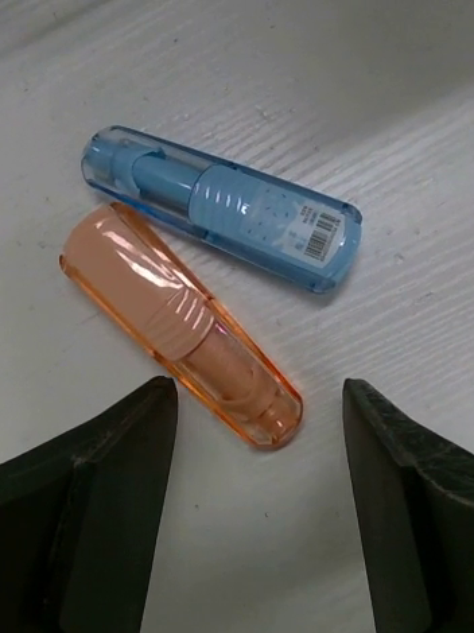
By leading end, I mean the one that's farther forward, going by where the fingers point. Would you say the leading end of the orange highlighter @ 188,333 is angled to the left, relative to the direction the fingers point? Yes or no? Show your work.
Ends: upper 81,222; lower 289,438
Axis, lower to upper (right, down, forward): [-0.69, -0.72, 0.07]
Fingers: [0.05, -0.76, 0.65]
Result: Yes.

